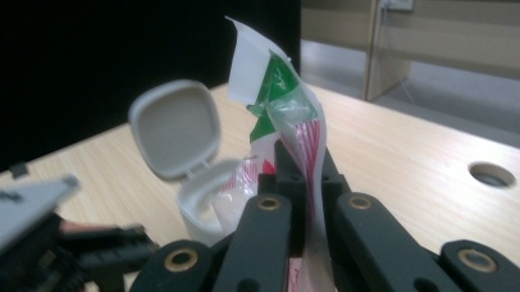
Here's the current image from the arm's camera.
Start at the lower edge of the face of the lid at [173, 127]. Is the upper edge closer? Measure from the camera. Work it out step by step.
Normal (right, down, forward): [0.67, 0.35, -0.65]
Result: Yep.
